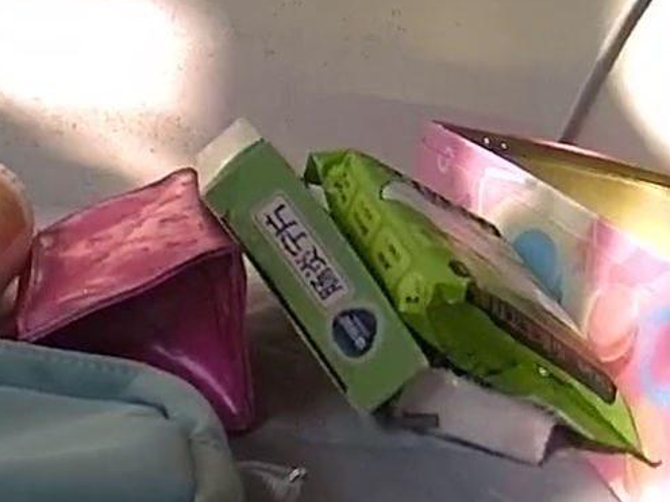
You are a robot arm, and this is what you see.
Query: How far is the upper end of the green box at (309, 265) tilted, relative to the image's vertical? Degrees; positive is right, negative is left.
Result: -35
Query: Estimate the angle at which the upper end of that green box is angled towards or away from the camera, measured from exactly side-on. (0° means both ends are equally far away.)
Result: 13 degrees towards.
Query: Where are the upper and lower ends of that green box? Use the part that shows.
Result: (215, 139) and (395, 395)
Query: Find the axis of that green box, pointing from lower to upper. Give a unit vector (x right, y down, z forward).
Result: (-0.57, -0.79, -0.22)
